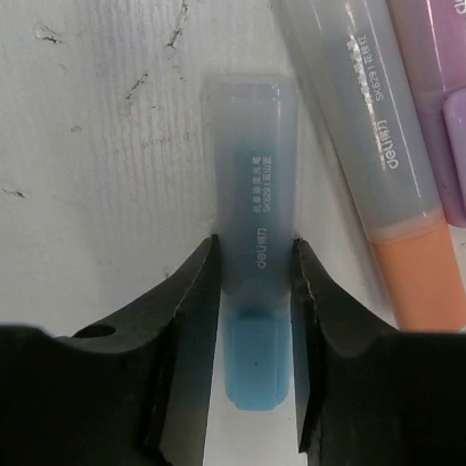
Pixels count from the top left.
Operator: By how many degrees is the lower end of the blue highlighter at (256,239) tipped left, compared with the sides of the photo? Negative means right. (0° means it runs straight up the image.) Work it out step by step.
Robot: Ends: lower (256,410); upper (257,77)
Result: 0
